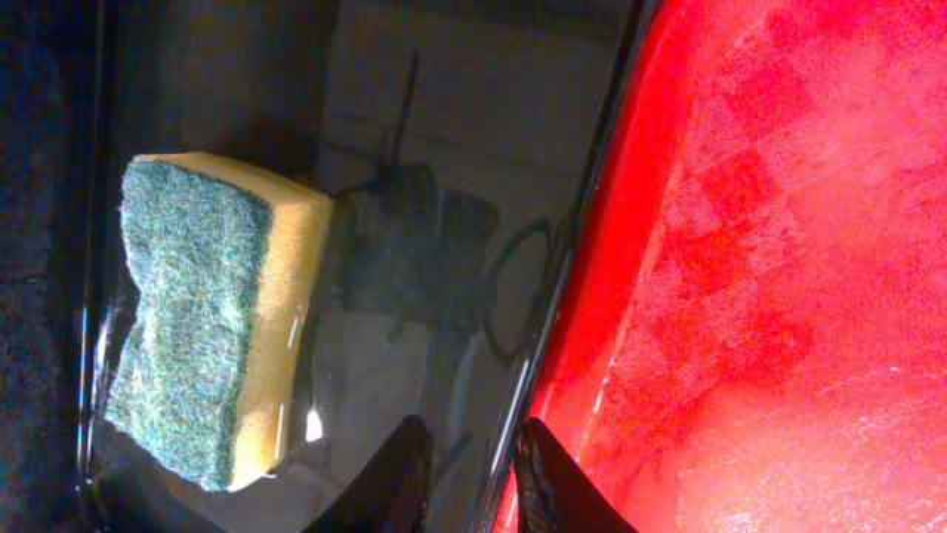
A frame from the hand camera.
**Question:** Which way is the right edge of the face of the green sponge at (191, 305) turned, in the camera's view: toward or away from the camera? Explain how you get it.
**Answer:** Normal (right, down, forward): [-0.36, 0.13, -0.92]
Result: Toward.

